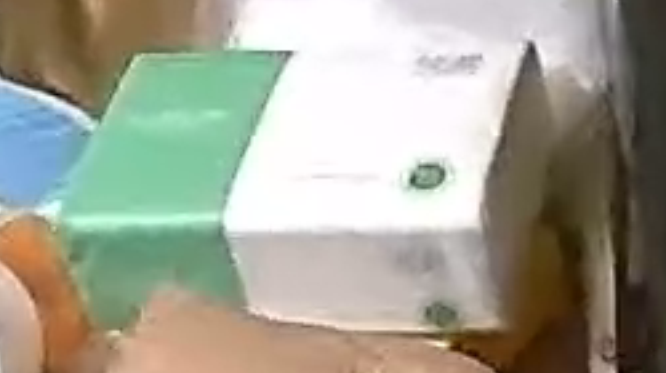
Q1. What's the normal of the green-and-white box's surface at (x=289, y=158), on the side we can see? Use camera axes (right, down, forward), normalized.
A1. x=-0.23, y=-0.75, z=-0.62

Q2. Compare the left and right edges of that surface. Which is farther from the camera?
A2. left

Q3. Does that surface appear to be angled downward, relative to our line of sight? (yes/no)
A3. no

